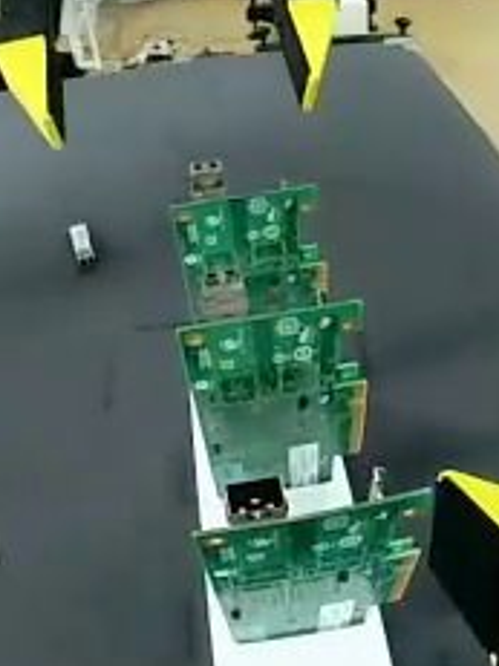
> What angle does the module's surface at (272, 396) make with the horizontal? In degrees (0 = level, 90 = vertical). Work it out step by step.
Normal (right, down, forward): x=0.15, y=0.71, z=-0.69
Up: x=-0.10, y=-0.68, z=-0.72
Result: 90°
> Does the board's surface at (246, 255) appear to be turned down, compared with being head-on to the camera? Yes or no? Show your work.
Normal (right, down, forward): x=0.14, y=0.67, z=-0.72
Result: yes
